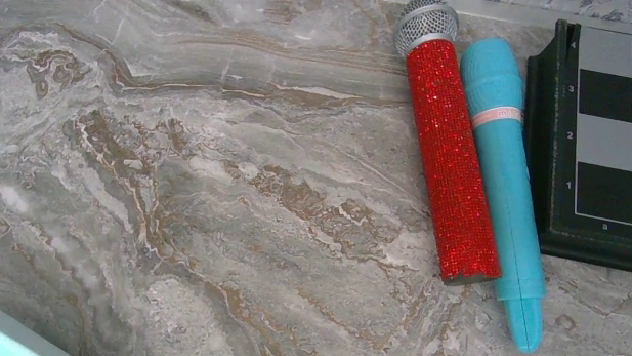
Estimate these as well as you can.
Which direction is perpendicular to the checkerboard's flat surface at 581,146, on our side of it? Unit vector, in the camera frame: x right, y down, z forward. (0.02, -0.42, -0.91)
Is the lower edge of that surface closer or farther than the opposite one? Closer
